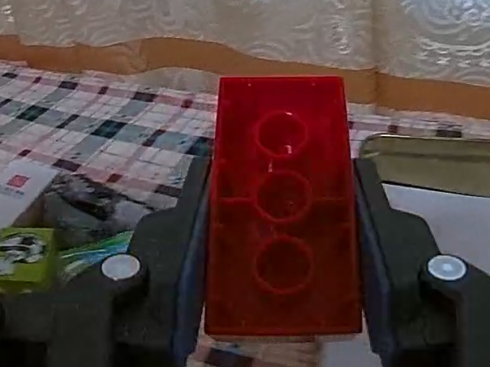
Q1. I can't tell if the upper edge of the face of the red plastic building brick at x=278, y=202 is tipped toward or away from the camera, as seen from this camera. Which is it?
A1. away from the camera

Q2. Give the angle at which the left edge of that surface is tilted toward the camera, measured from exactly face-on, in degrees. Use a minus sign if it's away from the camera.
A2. -4

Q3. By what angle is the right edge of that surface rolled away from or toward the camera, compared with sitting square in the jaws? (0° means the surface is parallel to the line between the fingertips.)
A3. 4° toward the camera

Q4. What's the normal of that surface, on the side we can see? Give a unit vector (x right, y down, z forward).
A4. x=-0.12, y=-0.35, z=-0.93

